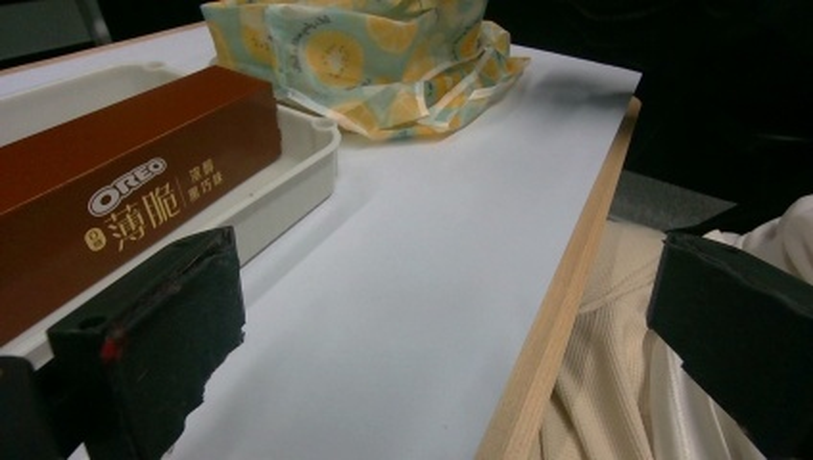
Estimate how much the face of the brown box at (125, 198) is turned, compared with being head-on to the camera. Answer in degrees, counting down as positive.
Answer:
20
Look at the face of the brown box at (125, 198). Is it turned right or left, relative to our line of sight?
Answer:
right
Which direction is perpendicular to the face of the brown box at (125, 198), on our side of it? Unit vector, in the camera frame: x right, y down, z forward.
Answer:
(0.88, 0.33, -0.34)
